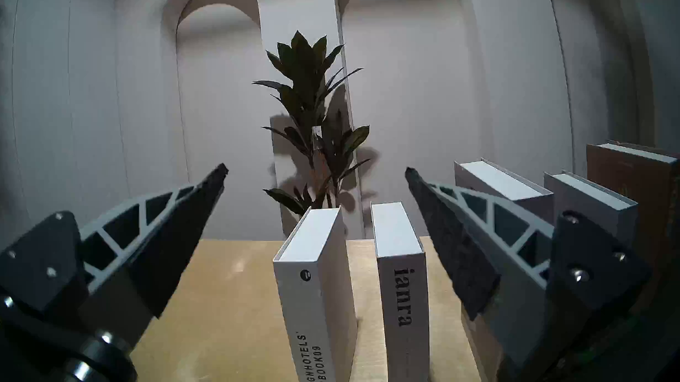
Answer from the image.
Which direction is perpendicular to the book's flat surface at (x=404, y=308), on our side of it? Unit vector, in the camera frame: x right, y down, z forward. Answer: [-0.06, 0.29, -0.96]
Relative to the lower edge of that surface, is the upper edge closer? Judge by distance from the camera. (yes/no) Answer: Yes.
